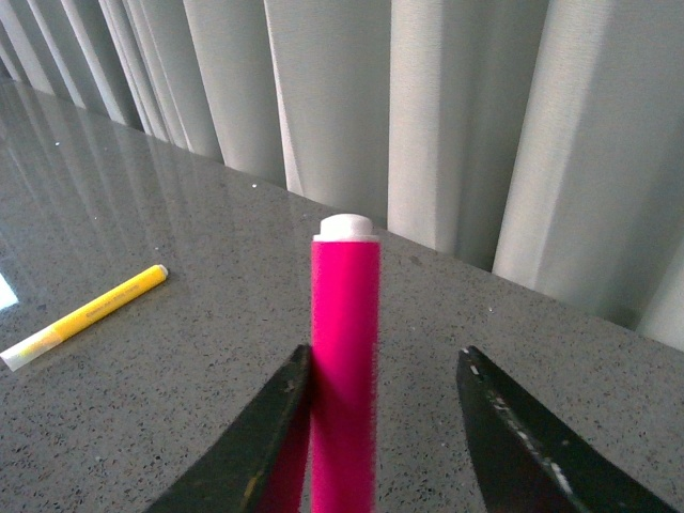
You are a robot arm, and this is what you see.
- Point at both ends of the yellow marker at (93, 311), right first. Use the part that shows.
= (166, 268) and (5, 363)
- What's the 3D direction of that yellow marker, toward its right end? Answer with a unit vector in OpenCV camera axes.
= x=0.61, y=-0.49, z=0.62
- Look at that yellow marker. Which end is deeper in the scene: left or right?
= right
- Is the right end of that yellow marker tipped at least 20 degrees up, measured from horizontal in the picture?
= yes
